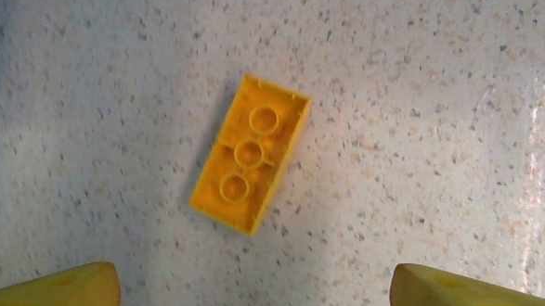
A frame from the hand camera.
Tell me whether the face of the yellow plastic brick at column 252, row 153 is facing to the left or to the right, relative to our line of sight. left
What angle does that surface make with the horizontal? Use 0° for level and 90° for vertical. 3 degrees
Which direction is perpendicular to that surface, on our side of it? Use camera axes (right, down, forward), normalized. x=-0.11, y=-0.08, z=-0.99
